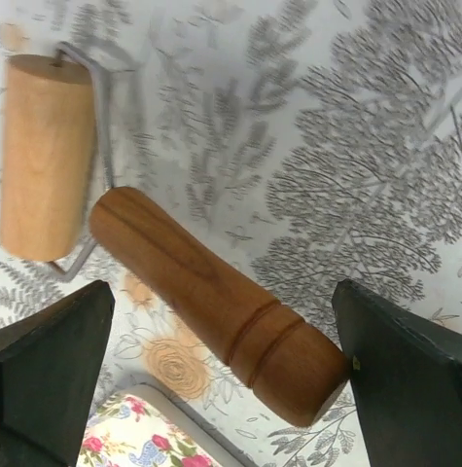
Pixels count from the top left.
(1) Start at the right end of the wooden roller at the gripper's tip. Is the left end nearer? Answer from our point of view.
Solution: No
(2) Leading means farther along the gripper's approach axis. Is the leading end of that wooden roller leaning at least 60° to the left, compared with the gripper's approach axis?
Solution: No
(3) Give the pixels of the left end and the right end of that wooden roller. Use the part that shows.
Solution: (101, 197) and (329, 405)
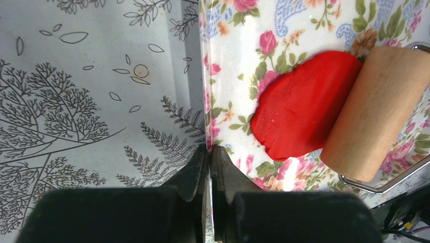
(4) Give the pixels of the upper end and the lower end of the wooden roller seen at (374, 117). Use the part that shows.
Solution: (407, 48) and (345, 176)
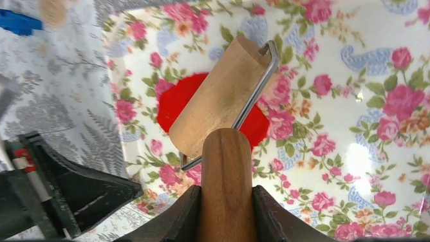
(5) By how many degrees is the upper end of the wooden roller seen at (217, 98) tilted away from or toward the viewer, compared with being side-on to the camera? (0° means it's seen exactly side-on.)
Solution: 24° toward the viewer
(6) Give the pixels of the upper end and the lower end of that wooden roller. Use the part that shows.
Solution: (259, 47) and (176, 148)
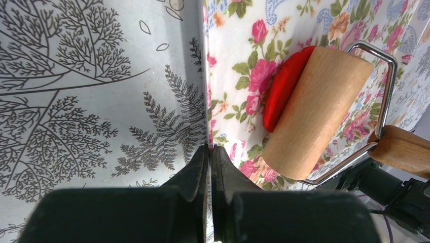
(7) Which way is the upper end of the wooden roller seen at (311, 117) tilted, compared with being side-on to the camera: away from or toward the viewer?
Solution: Toward the viewer
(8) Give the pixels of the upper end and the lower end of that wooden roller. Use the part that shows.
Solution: (346, 52) and (280, 174)
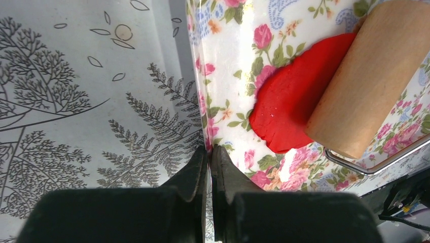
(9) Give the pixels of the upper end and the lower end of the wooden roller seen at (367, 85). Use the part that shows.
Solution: (414, 1) and (331, 150)
